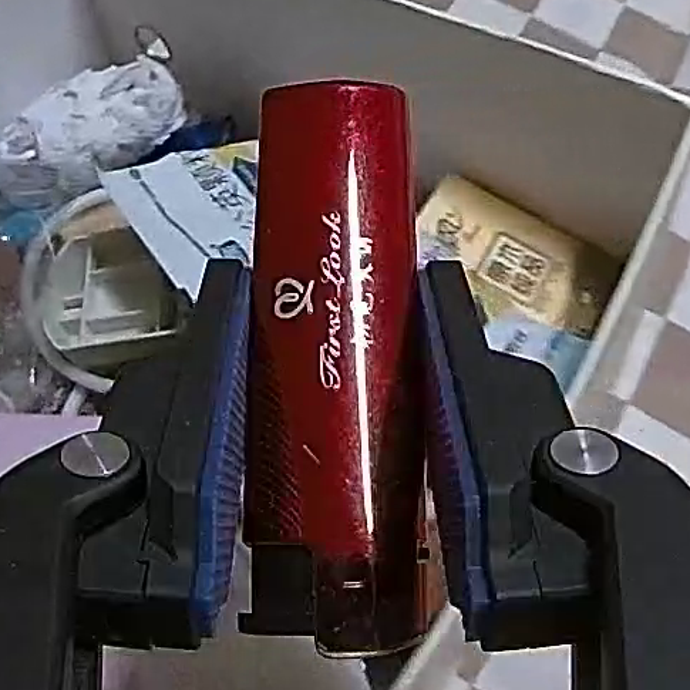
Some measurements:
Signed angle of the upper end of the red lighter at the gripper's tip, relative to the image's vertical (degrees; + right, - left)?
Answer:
1
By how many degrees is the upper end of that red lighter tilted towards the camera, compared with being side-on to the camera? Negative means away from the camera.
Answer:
-15
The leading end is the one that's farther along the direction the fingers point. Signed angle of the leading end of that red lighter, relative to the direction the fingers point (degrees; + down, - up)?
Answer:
-42
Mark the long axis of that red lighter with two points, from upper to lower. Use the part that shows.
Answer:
(x=342, y=81) and (x=331, y=655)
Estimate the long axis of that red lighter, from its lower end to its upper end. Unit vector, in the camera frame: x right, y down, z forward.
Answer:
(0.01, -0.97, 0.26)
